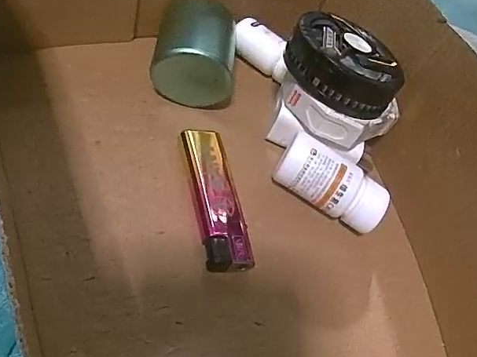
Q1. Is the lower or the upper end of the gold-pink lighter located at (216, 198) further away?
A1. Upper.

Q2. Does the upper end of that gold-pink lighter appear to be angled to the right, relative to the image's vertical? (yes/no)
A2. No.

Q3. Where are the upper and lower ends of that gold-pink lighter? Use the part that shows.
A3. (198, 127) and (231, 271)

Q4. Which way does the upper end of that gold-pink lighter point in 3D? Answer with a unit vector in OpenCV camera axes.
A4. x=-0.18, y=-0.81, z=0.55

